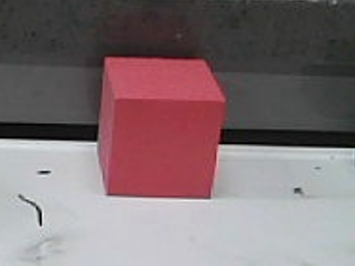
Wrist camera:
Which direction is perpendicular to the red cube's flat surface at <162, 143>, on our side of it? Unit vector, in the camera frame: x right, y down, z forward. [0.14, 0.43, -0.89]
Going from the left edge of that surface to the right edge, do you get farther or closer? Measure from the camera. Farther.
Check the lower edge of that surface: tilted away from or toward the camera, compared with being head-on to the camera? Away.
